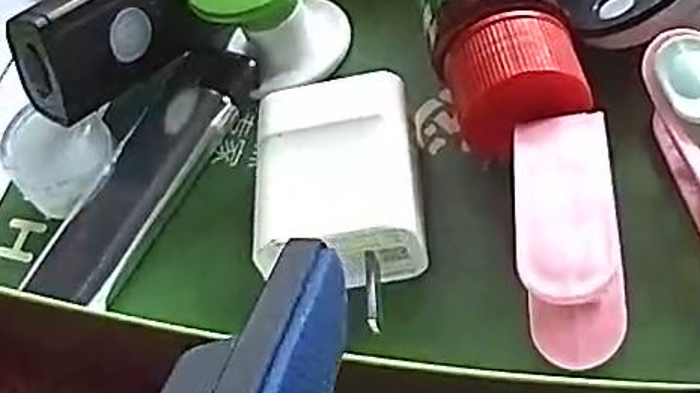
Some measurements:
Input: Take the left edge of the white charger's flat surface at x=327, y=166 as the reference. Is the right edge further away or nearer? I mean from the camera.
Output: Nearer
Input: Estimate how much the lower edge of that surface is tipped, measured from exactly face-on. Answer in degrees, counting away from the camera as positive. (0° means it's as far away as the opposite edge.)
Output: -35
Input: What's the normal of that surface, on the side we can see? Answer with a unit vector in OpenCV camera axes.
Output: (-0.26, -0.53, -0.81)
